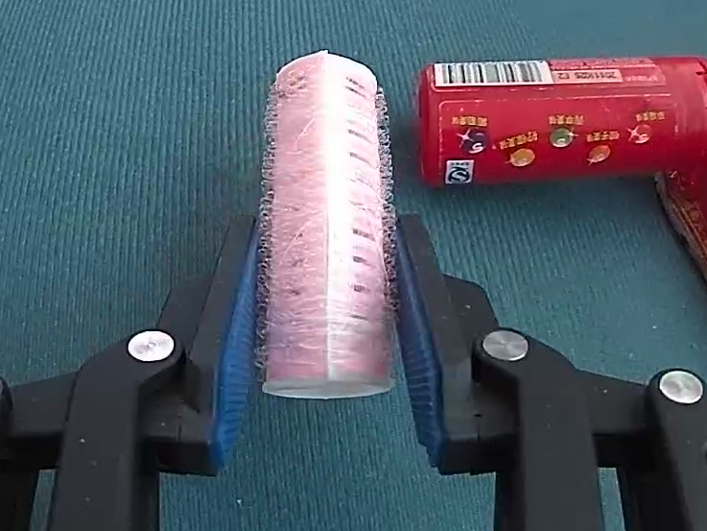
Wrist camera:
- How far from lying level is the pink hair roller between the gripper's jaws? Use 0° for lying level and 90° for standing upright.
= 5°.
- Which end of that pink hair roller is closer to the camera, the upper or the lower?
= Lower.
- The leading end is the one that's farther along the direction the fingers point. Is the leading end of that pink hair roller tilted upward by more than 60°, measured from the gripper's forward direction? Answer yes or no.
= No.
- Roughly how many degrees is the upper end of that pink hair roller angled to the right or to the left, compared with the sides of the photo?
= Right by 4°.
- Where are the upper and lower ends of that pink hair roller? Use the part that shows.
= (337, 52) and (314, 398)
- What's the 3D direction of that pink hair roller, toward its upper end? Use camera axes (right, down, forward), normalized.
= (0.04, -0.96, 0.29)
